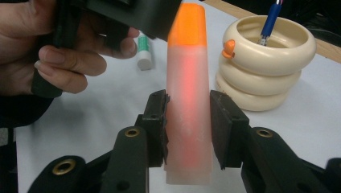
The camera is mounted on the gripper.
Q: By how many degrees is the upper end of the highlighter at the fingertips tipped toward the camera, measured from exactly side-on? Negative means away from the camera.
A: -15
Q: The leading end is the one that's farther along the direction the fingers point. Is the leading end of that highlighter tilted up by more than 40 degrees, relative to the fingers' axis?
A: yes
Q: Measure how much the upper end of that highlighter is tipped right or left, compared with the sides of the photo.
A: left by 1 degree
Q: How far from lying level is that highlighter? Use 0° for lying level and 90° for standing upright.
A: 31 degrees
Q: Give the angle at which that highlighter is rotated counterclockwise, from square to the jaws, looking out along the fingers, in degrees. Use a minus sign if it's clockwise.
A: 0
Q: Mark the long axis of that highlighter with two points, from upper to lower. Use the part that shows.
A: (187,3) and (190,184)
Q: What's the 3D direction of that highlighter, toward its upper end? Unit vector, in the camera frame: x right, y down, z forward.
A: x=0.01, y=-0.98, z=0.19
